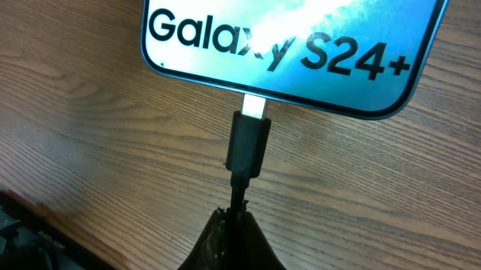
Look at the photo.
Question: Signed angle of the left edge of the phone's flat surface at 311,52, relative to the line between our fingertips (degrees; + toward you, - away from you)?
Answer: -14

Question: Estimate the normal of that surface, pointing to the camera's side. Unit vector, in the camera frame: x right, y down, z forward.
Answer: (-0.25, 0.18, -0.95)

